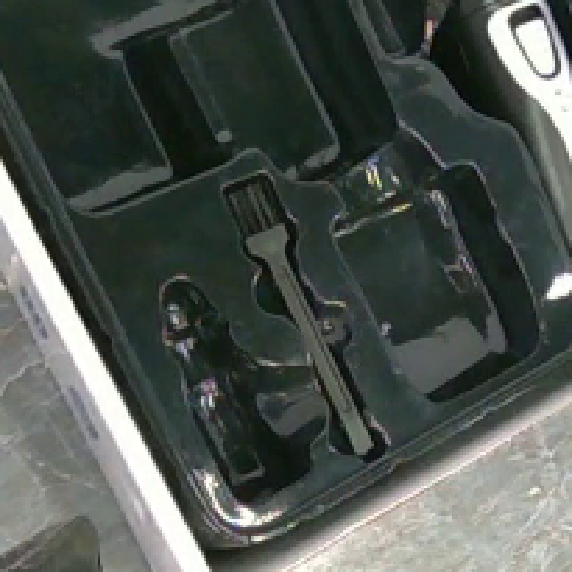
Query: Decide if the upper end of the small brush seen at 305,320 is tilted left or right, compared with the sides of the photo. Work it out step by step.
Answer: Ends: upper 242,182; lower 367,454
Result: left
